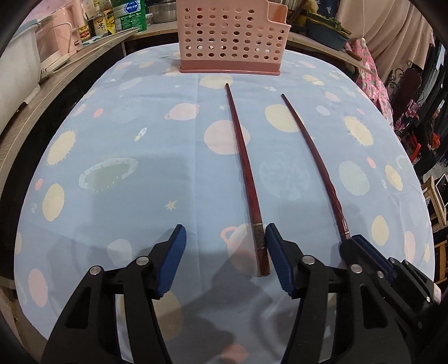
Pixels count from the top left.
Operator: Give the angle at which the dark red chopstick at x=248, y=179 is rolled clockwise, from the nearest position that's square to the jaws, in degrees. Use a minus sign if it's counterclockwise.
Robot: -9
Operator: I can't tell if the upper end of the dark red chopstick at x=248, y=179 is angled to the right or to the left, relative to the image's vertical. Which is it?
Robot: Left.
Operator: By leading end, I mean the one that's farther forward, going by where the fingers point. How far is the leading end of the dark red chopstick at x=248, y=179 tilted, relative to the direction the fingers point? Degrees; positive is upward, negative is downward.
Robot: 46
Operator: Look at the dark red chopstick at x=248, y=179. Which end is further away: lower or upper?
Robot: Upper.
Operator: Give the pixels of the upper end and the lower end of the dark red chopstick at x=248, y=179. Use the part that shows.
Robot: x=226, y=83 and x=265, y=276
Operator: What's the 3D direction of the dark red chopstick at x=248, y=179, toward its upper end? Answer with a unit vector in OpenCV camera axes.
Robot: (-0.11, -0.87, 0.48)
